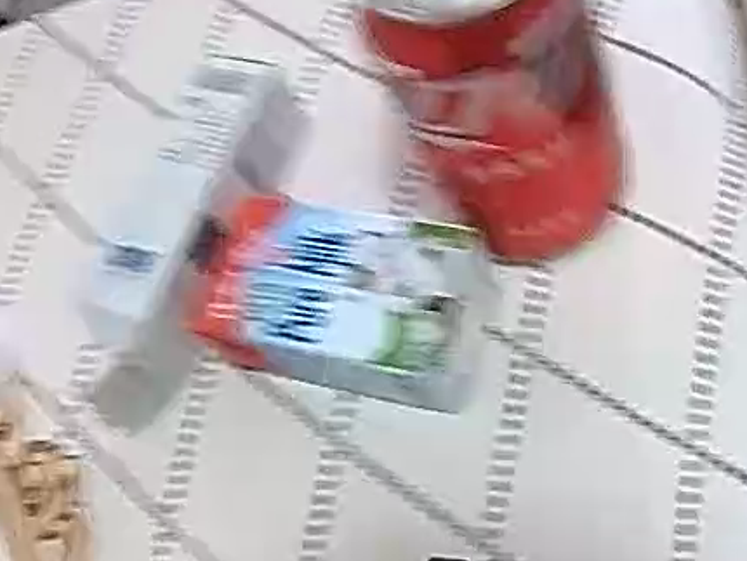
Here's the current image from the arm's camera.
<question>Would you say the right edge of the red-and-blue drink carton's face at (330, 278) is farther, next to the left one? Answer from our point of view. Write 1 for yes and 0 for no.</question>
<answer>0</answer>
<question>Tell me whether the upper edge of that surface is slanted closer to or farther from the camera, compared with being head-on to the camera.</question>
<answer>Farther.</answer>
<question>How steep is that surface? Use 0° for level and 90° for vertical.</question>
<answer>4 degrees.</answer>
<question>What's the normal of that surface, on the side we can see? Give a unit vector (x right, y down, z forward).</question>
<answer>(-0.37, -0.41, -0.84)</answer>
